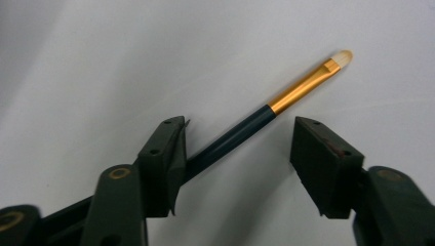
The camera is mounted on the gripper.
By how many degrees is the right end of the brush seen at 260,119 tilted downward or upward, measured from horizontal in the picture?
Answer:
37 deg up
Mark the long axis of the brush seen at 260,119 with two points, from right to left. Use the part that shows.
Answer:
350,52 and 181,177
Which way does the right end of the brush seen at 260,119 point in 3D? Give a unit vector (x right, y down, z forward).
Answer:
x=0.80, y=-0.60, z=-0.05
